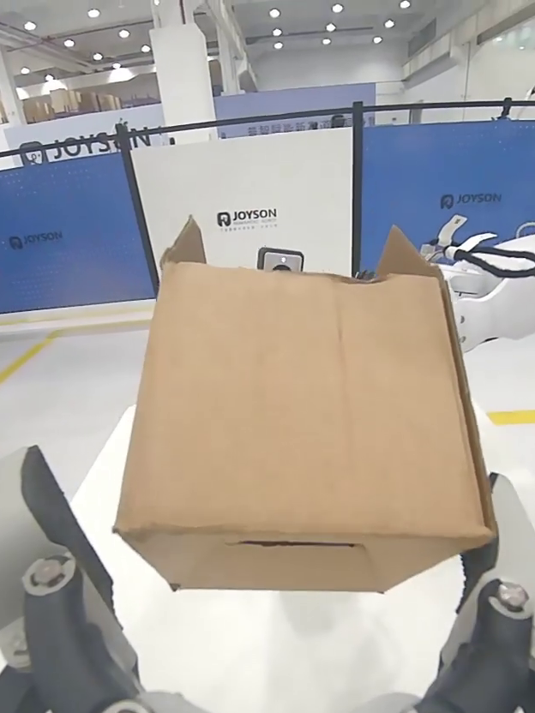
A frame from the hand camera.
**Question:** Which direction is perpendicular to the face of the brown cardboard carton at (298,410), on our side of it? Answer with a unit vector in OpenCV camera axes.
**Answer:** x=0.04, y=-0.54, z=-0.84

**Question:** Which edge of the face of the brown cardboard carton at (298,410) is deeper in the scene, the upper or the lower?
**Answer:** Upper.

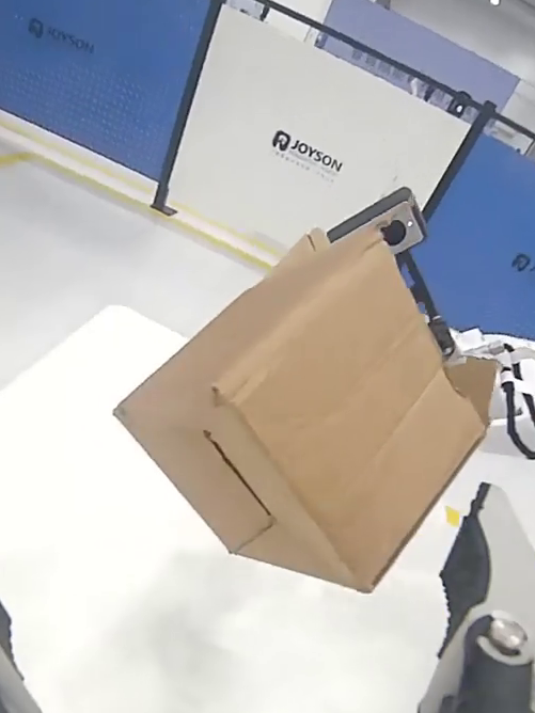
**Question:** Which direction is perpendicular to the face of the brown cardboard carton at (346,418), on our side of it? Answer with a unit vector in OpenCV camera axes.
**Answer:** x=0.59, y=-0.18, z=-0.79

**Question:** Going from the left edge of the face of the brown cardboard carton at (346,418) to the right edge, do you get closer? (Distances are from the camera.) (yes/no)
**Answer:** No.

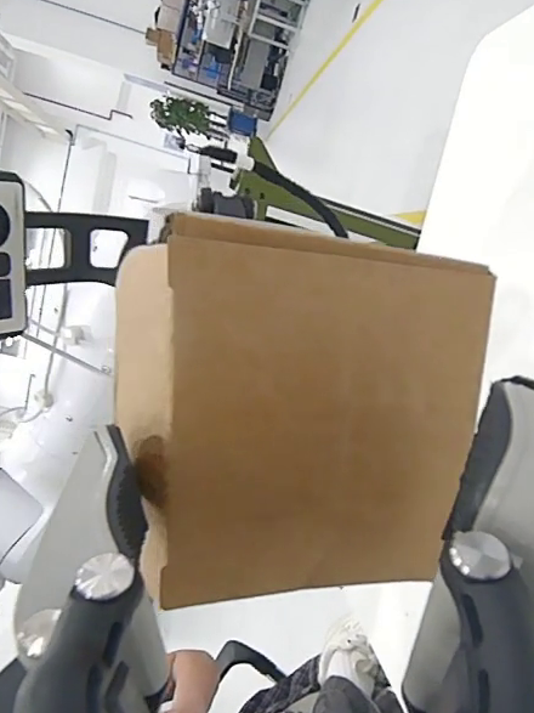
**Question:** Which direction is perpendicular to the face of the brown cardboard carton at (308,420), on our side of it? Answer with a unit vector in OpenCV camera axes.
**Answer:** x=0.26, y=0.15, z=-0.95

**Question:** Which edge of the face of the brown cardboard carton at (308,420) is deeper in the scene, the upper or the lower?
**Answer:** Lower.

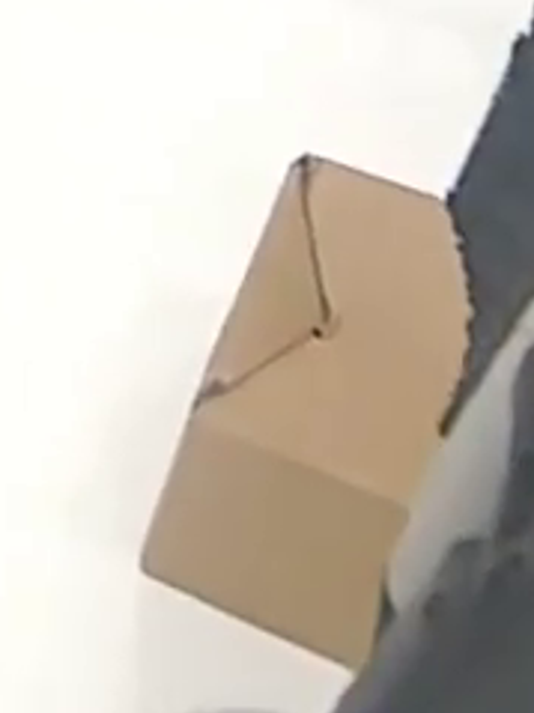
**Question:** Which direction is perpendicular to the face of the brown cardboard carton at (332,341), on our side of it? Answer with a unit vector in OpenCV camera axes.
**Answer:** x=0.12, y=-0.51, z=-0.85

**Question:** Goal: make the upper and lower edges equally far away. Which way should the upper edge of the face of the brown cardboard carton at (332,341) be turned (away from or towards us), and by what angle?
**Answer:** Turn it 32° towards us.

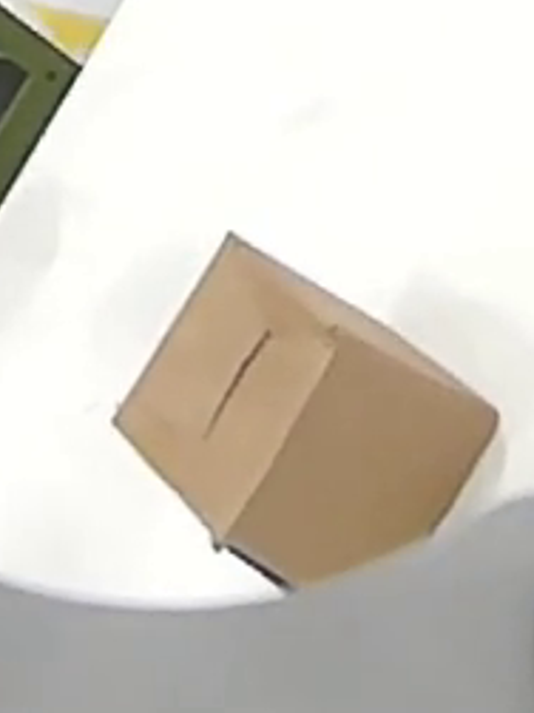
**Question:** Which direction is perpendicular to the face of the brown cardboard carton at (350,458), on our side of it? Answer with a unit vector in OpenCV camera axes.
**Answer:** x=0.34, y=0.37, z=-0.87

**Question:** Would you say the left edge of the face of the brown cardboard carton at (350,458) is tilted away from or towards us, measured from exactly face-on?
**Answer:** Towards.

